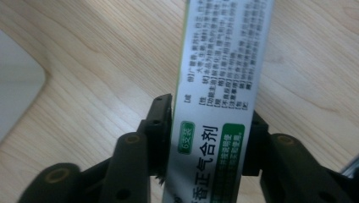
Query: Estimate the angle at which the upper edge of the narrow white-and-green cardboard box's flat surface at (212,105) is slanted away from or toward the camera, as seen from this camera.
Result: toward by 7 degrees
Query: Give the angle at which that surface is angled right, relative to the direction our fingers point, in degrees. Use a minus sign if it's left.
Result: -3
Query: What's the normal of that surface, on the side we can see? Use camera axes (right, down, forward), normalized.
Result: [-0.05, 0.10, -0.99]
